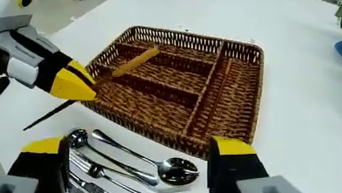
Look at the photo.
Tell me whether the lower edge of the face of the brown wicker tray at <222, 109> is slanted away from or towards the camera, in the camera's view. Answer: Towards the camera.
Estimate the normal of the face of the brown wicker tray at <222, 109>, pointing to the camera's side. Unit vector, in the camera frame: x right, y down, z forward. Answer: (-0.07, -0.63, -0.78)
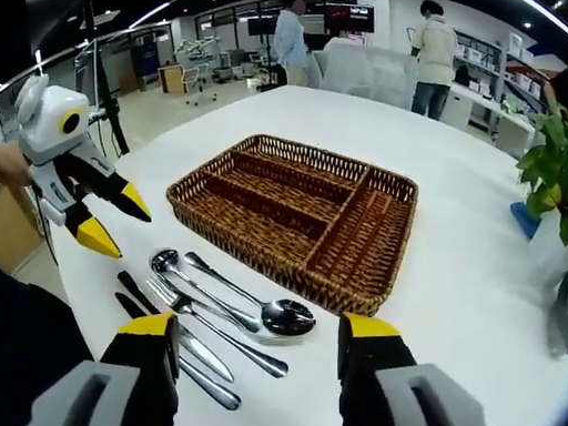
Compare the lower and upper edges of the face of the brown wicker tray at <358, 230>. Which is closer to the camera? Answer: The lower edge.
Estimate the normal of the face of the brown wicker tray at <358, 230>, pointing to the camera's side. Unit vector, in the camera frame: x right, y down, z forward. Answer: (-0.01, -0.73, -0.69)
